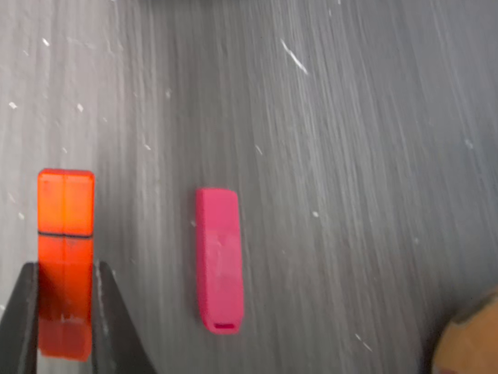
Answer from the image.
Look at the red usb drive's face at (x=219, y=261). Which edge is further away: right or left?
right

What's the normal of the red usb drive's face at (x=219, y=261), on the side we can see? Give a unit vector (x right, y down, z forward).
(0.60, -0.06, -0.80)

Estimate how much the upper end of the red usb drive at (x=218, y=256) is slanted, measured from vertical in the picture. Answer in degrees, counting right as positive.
-4

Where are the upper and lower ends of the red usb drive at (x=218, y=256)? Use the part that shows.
(x=214, y=188) and (x=223, y=335)

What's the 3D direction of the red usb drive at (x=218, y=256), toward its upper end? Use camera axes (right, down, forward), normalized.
(-0.03, -1.00, 0.05)

